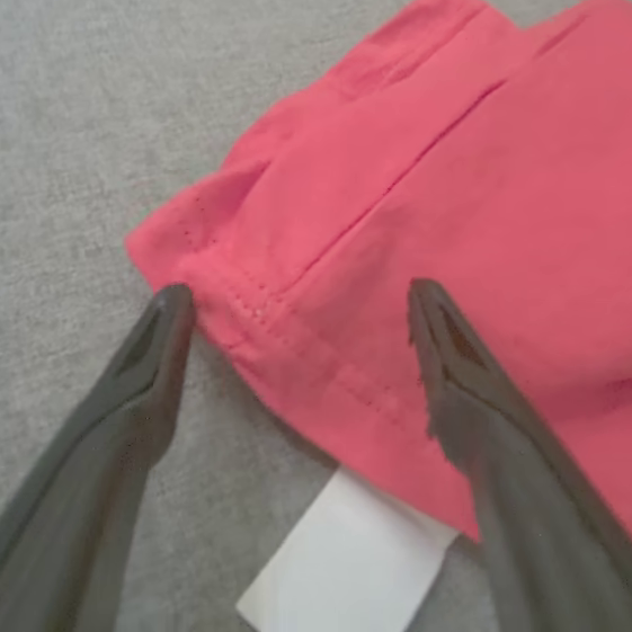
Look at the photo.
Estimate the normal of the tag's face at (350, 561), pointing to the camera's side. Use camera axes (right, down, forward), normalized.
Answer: [0.21, -0.40, -0.89]
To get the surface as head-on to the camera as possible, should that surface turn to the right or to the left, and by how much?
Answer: Turn it left by 15°.
